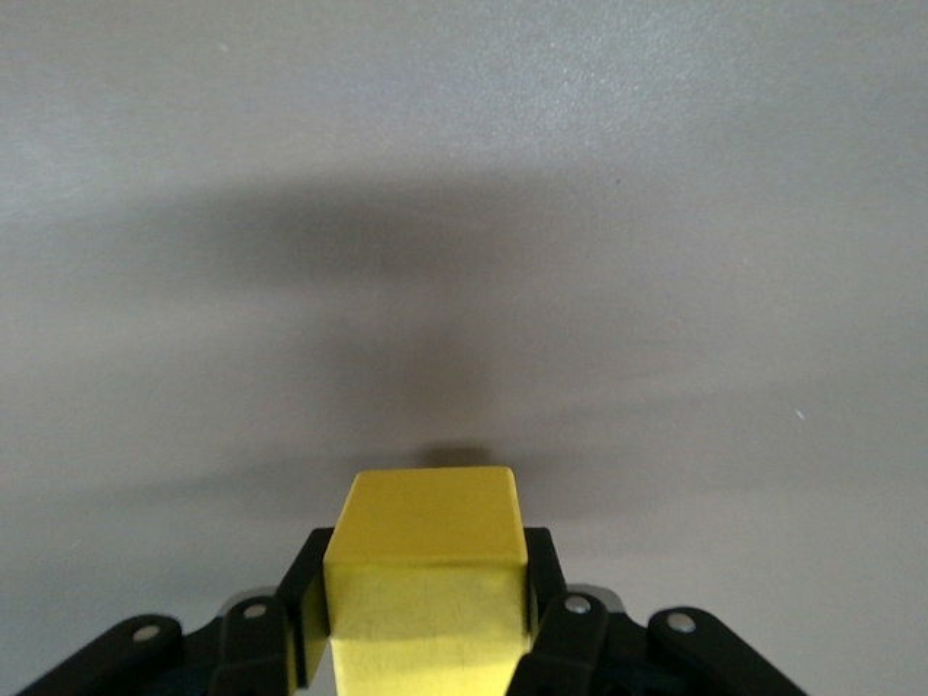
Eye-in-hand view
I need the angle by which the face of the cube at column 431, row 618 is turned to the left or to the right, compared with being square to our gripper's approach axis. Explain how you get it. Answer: Normal (right, down, forward): [-0.03, 0.21, -0.98]
Fingers: [0.00, -0.11, 0.99]
Result: To the left by 2°
